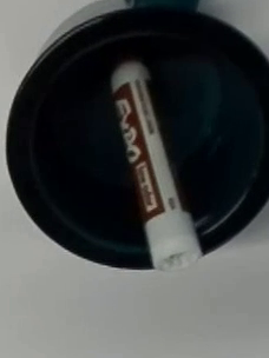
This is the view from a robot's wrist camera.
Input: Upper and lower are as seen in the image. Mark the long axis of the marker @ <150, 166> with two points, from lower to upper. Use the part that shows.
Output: <177, 266> and <123, 64>
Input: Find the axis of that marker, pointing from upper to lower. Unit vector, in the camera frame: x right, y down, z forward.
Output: x=0.22, y=0.86, z=-0.47
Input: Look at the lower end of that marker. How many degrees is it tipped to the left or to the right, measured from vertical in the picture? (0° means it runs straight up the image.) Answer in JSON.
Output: {"direction": "right", "degrees": 15}
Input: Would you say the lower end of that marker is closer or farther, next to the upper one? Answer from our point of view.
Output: Closer.
